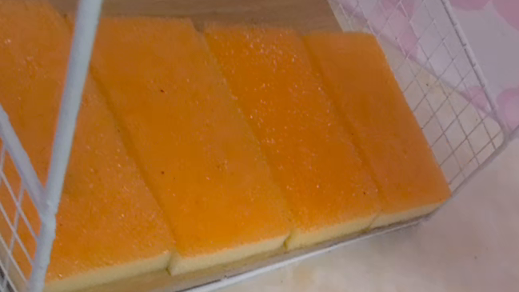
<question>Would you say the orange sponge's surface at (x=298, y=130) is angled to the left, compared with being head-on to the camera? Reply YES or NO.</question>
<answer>NO</answer>
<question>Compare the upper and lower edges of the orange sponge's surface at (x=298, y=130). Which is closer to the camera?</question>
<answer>The lower edge.</answer>
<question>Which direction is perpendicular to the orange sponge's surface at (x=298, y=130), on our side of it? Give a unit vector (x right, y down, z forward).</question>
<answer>x=0.47, y=-0.62, z=-0.63</answer>
